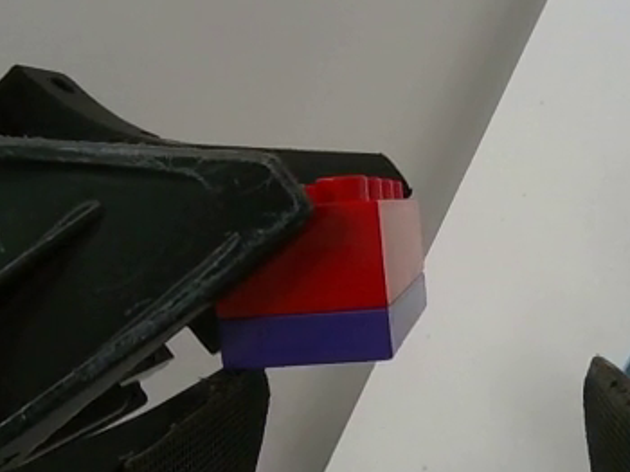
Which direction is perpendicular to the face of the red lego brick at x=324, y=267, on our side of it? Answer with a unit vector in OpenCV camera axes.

(-0.22, 0.09, -0.97)

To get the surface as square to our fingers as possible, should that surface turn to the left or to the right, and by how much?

turn it 2 degrees right

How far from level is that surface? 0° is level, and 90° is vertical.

59 degrees

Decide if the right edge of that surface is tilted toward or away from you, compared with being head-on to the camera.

toward

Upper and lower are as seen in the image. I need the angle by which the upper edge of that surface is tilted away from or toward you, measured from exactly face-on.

8 degrees toward

